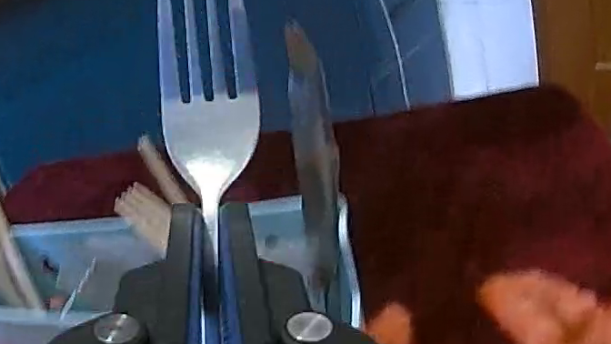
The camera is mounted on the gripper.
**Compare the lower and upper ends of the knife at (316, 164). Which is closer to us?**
The upper end

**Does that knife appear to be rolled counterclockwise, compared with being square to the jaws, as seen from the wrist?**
Yes

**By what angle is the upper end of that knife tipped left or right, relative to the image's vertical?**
Left by 6 degrees

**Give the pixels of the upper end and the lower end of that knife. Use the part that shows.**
(299, 20) and (327, 308)

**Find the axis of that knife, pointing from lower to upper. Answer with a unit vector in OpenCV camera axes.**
[-0.10, -0.89, -0.45]

